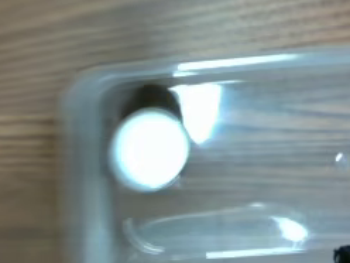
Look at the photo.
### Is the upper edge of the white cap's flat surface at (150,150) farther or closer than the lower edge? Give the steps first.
Normal (right, down, forward): x=0.03, y=0.10, z=-0.99
Result: closer

